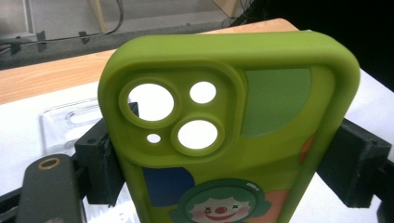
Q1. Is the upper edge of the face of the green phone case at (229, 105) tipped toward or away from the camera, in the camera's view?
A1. Toward

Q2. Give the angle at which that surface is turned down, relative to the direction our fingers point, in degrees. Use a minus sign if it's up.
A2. 14

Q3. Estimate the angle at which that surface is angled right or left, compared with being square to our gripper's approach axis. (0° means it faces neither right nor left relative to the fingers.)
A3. Right by 4°

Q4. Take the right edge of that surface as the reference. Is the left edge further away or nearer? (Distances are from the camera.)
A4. Nearer

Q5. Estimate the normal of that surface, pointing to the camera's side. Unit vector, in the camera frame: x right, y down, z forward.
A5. x=0.07, y=0.52, z=-0.85

